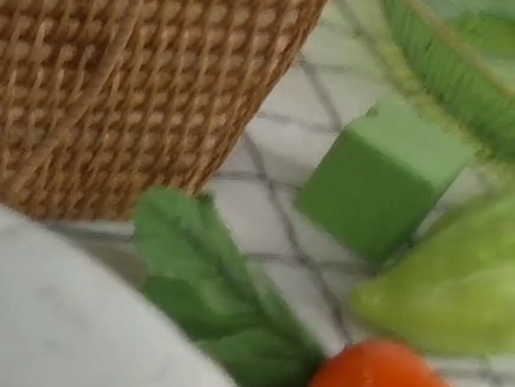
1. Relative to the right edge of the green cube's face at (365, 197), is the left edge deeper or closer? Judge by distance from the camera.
deeper
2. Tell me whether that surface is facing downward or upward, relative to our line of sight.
down
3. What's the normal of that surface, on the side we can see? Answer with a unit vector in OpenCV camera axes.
[-0.36, 0.28, -0.89]
